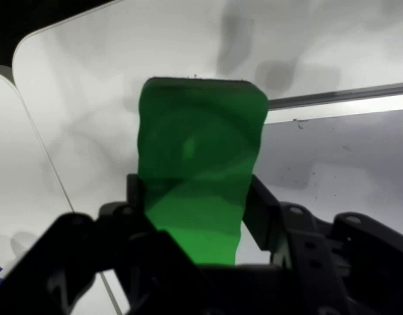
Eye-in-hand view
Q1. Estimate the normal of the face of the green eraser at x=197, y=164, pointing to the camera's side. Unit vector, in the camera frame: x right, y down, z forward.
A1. (0.10, 0.29, -0.95)

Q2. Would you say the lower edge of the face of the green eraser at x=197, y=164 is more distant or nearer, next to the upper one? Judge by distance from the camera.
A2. more distant

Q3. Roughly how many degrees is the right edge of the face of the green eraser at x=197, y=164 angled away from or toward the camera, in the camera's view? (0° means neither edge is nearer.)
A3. away from the camera by 6 degrees

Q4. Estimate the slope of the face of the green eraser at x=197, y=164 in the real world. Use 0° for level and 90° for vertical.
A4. 18 degrees

